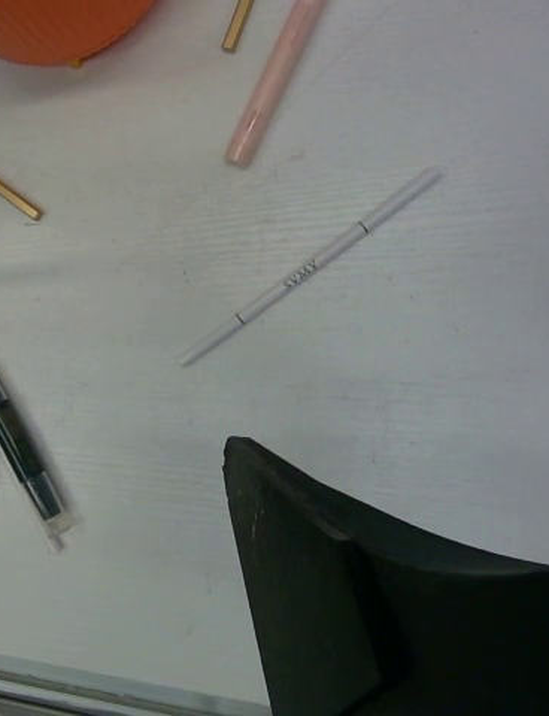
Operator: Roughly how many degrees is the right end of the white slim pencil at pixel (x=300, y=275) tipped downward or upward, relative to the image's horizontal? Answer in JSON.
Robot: {"direction": "up", "degrees": 37}
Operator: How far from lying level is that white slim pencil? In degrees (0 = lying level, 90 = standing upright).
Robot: 1 deg
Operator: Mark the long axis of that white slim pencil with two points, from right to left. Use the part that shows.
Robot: (x=440, y=170) and (x=181, y=364)
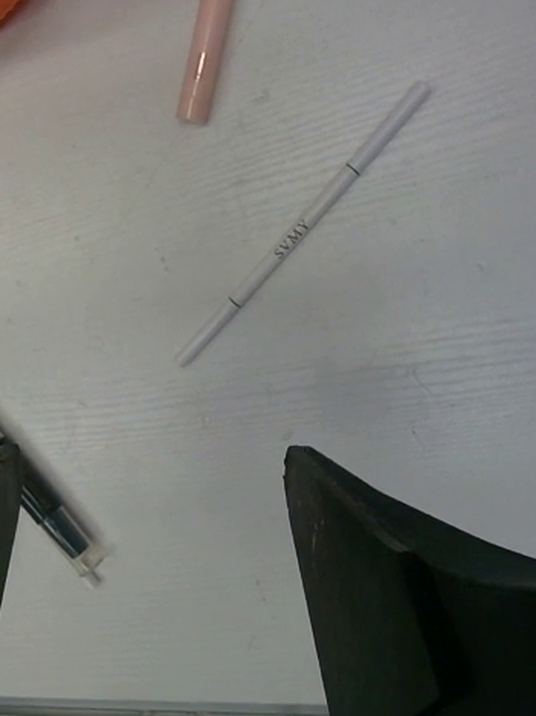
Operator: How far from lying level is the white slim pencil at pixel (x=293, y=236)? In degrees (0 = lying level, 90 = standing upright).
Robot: 0 deg
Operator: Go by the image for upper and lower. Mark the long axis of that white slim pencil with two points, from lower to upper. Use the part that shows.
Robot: (x=179, y=364) and (x=429, y=85)
